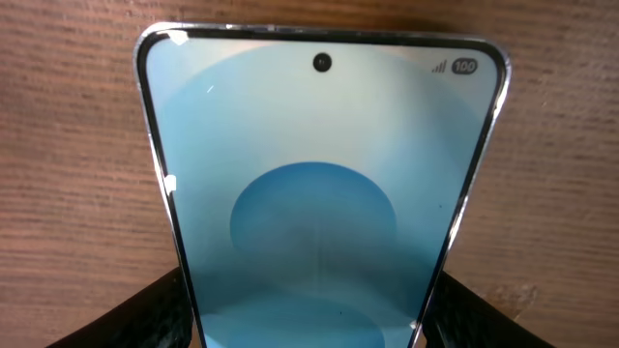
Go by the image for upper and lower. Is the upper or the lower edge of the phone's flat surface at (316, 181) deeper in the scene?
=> lower
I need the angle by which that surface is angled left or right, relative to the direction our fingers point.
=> right by 1 degree
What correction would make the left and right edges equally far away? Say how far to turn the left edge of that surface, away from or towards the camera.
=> turn it away from the camera by 2 degrees
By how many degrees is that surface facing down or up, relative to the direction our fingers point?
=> down by 1 degree
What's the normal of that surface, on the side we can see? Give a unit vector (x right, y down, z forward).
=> (0.01, 0.45, -0.89)
